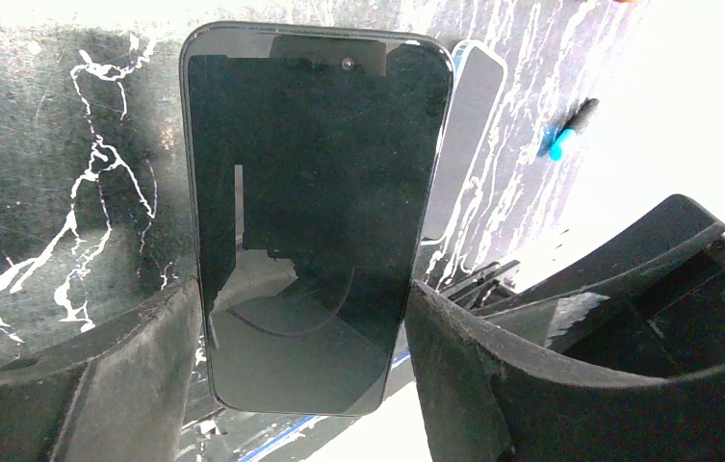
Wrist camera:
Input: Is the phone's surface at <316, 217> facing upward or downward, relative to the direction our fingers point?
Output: upward
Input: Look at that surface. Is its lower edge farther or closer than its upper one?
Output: farther
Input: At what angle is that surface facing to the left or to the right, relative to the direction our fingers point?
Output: 0°
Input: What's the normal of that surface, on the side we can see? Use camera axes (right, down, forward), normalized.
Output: [0.11, 0.50, -0.86]
